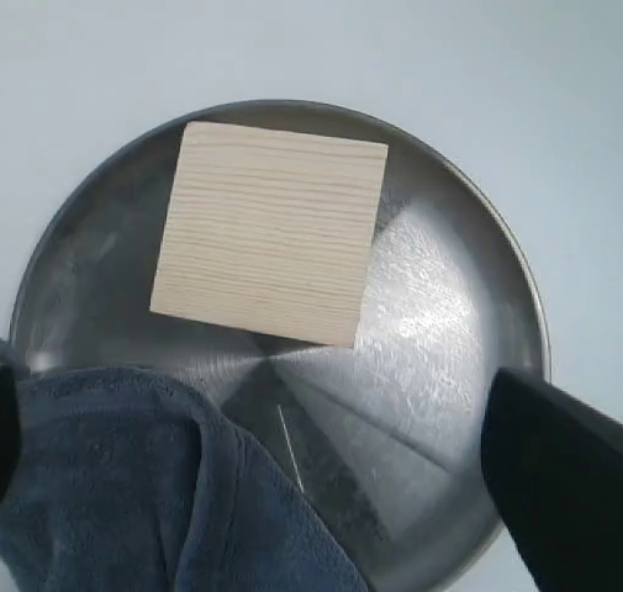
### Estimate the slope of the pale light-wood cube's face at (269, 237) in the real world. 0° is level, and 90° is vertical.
0°

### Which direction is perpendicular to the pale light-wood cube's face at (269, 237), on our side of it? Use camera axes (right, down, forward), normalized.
(-0.03, -0.04, -1.00)

